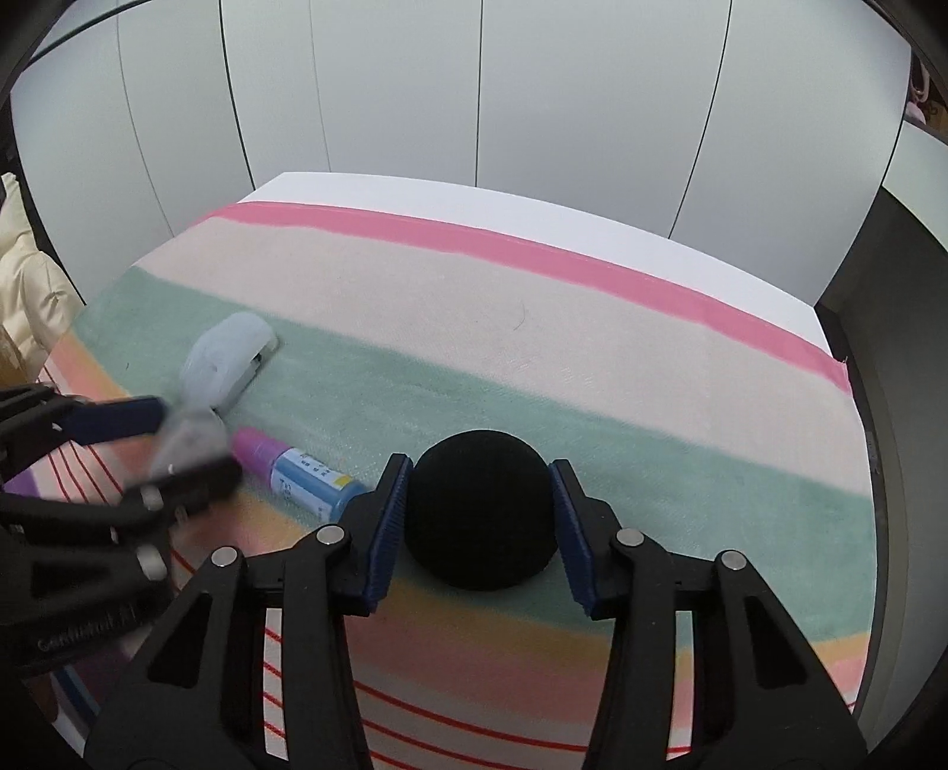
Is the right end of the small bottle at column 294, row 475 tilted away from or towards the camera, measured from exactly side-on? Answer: Towards the camera
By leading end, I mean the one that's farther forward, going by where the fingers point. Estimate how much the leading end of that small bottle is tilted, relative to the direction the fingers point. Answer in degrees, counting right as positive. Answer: -69
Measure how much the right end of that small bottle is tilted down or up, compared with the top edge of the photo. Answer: 32 degrees down
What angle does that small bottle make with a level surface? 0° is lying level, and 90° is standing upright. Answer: 5 degrees
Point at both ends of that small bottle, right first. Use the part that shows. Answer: column 357, row 512 and column 234, row 435
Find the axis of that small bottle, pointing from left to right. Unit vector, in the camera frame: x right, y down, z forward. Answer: (0.92, 0.29, -0.28)
